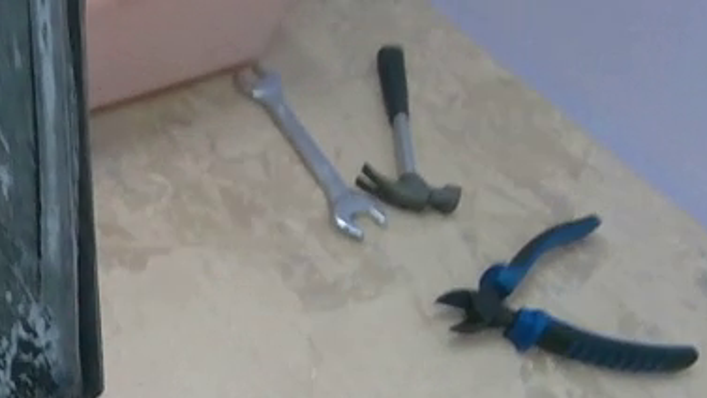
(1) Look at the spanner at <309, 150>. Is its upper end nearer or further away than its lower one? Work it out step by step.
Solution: Ends: upper <248, 64>; lower <368, 235>
Axis, lower to upper (right, down, forward): (-0.50, -0.69, 0.52)
Result: further away
